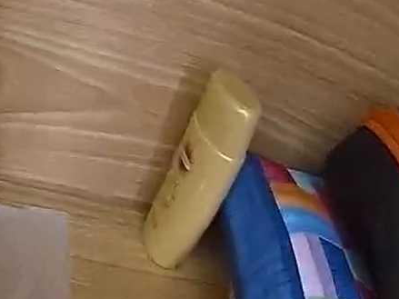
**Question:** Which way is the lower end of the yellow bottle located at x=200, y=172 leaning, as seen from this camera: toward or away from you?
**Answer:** Away from me

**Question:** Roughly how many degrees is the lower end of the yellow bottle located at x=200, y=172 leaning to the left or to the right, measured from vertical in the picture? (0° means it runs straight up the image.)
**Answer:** 26 degrees to the left

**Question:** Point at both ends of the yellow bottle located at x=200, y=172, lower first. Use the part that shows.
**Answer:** x=151, y=262 and x=242, y=79

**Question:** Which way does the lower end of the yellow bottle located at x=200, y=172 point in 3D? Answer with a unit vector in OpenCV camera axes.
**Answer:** (-0.41, 0.79, 0.46)

